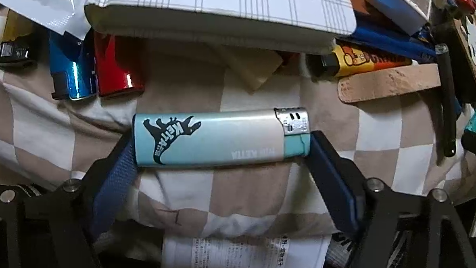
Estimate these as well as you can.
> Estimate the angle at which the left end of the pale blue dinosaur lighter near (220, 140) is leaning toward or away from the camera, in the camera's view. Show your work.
Ends: left (130, 143); right (310, 132)
Axis, right to left (right, down, forward): x=-0.99, y=0.07, z=-0.15
Result: Toward the camera by 5 degrees.
